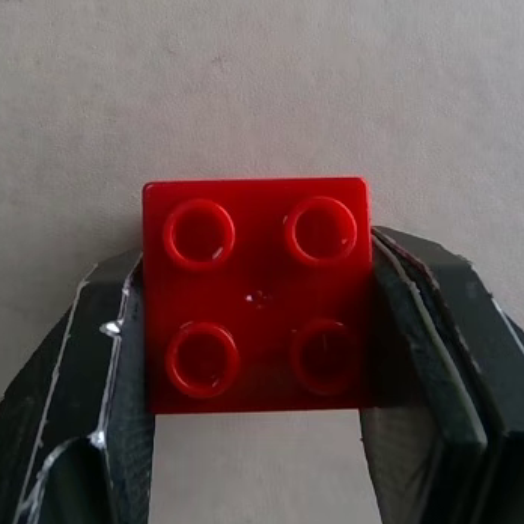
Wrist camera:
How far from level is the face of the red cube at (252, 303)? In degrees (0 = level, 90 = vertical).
10°
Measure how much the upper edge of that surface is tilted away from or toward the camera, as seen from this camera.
7° toward
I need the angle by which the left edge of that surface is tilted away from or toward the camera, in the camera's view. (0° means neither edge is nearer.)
2° toward
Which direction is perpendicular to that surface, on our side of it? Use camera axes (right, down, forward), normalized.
(0.05, 0.06, -1.00)
